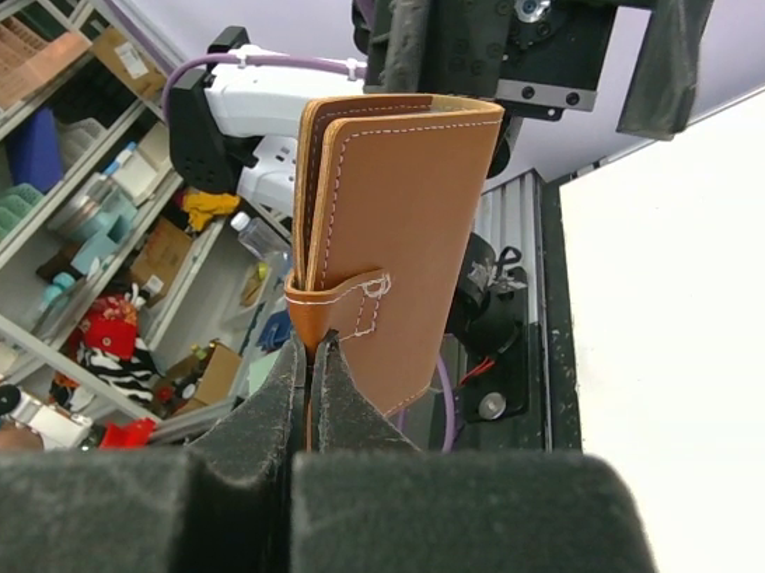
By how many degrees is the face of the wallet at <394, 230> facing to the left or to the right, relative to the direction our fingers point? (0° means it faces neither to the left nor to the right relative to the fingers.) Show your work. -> Normal (right, down, forward): [0.70, 0.38, -0.60]
Fingers: [-0.06, -0.77, 0.63]
Result: 42° to the right
